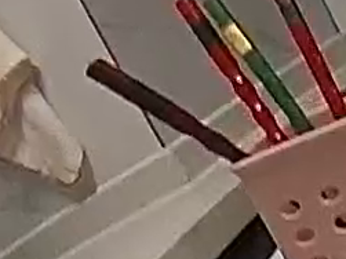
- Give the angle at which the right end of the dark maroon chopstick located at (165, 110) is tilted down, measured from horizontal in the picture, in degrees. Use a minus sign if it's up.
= 32
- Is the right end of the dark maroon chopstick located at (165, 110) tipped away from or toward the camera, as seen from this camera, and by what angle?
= 7° away from the camera
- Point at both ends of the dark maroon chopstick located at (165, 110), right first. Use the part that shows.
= (241, 159) and (88, 64)
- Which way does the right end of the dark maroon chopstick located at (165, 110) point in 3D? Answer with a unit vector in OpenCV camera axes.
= x=0.81, y=0.56, z=0.15
